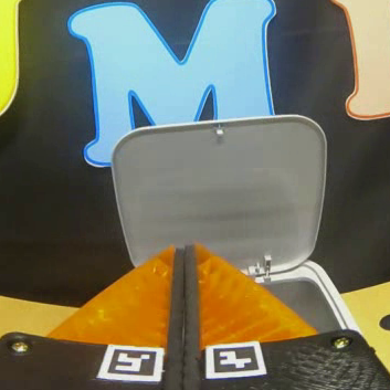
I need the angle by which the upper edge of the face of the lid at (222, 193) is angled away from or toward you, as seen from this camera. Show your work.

Normal (right, down, forward): [0.01, 0.46, -0.89]
Result: 28° toward

